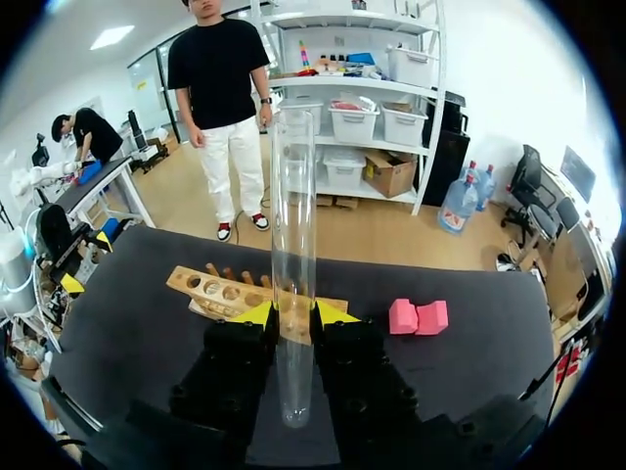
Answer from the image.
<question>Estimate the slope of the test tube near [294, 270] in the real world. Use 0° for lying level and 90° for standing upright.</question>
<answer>45°</answer>
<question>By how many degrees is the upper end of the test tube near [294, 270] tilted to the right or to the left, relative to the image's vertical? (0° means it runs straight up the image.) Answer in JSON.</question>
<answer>{"direction": "none", "degrees": 0}</answer>
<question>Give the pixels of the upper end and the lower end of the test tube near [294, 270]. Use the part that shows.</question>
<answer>[294, 110] and [297, 427]</answer>
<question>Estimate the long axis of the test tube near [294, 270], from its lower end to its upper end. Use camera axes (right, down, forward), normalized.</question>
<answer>(0.00, -1.00, 0.00)</answer>
